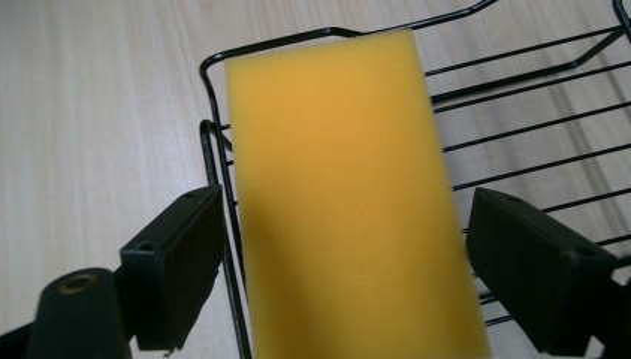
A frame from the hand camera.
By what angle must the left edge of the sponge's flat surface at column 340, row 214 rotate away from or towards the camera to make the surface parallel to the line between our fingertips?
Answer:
turn it towards the camera by 3 degrees
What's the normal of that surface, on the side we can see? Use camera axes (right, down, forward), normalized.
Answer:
x=-0.03, y=-0.23, z=-0.97
